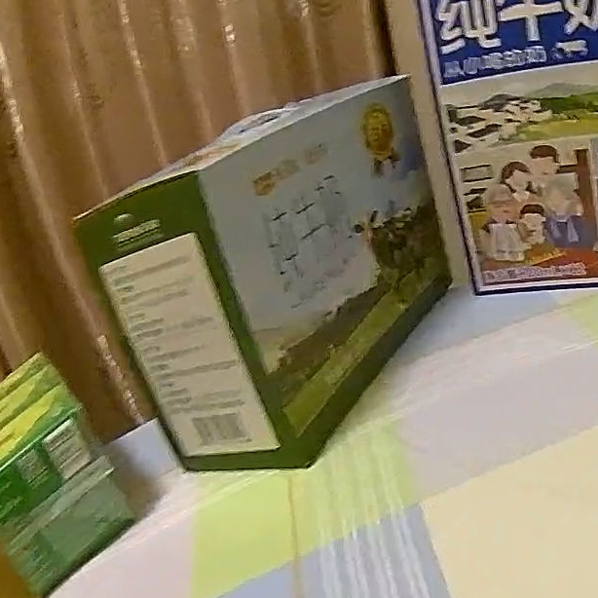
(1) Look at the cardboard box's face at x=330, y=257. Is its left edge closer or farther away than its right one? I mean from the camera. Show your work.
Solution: Normal (right, down, forward): x=0.79, y=-0.11, z=-0.61
Result: closer
